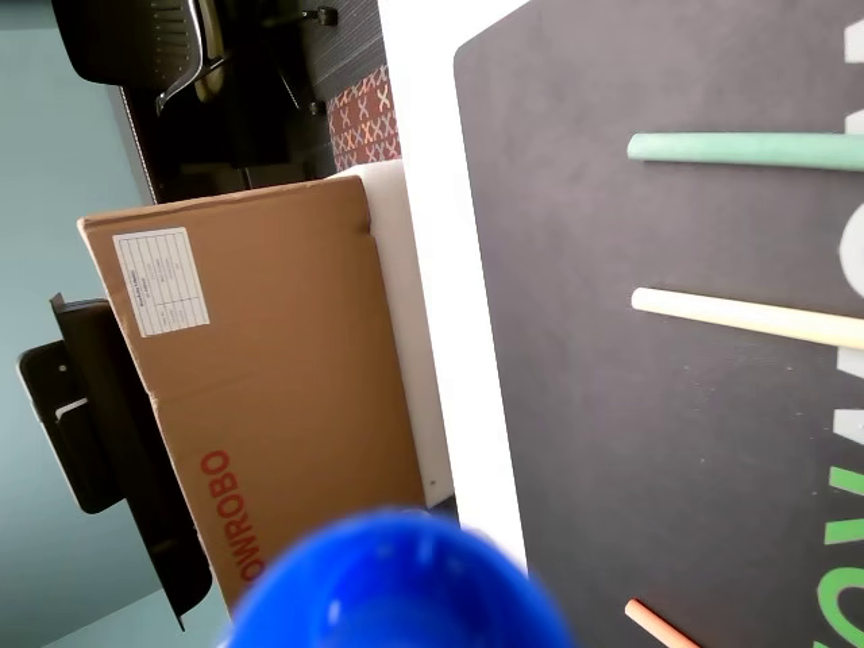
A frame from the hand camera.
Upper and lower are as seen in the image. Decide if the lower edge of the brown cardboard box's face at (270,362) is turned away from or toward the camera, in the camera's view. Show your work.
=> Normal (right, down, forward): [0.57, 0.19, -0.80]
Result: away
